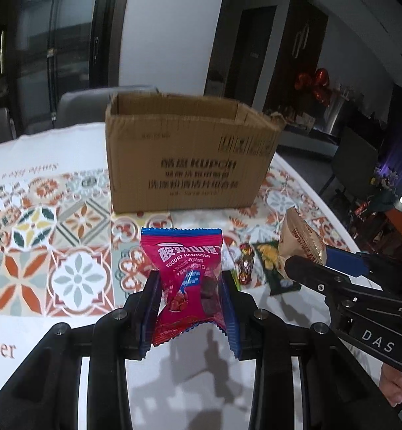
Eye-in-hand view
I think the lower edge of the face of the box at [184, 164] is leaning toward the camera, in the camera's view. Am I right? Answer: nope
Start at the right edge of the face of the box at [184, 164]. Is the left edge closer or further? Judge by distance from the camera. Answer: closer
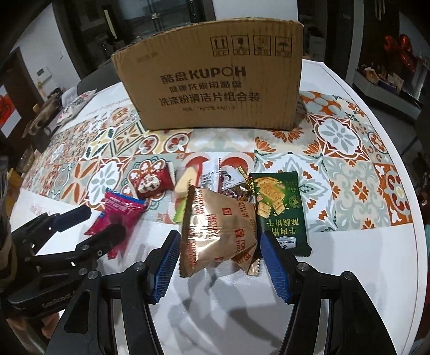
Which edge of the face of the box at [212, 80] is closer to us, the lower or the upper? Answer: upper
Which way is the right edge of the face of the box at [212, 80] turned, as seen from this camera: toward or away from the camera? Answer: toward
